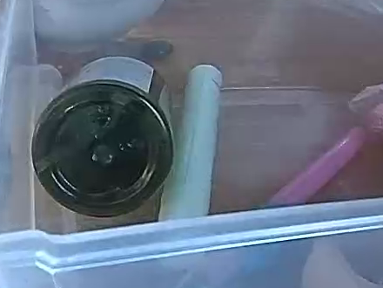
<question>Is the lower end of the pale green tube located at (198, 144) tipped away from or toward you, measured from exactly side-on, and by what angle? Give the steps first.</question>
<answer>Ends: lower (186, 225); upper (210, 65)
Axis, upper to lower (right, down, forward): (-0.10, 0.59, -0.80)
Result: Toward by 55 degrees</answer>
